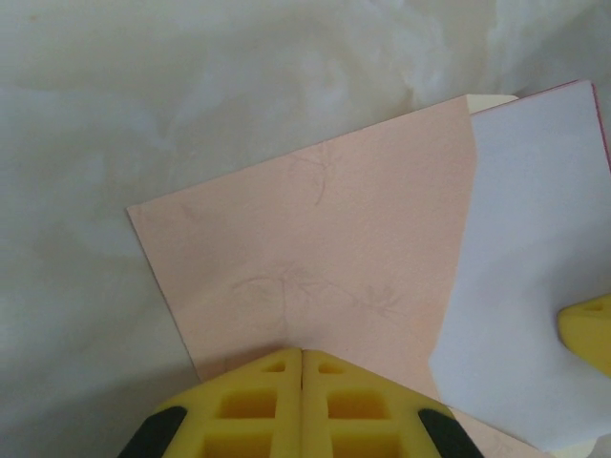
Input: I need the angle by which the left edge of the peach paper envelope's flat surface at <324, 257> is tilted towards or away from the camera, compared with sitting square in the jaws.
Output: towards the camera by 28 degrees
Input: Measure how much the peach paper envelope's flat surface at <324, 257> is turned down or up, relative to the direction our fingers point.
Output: up by 26 degrees
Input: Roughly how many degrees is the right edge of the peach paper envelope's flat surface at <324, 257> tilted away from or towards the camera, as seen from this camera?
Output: away from the camera by 31 degrees
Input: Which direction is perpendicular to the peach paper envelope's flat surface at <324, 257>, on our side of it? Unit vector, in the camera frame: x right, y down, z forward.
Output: (0.47, -0.01, -0.88)
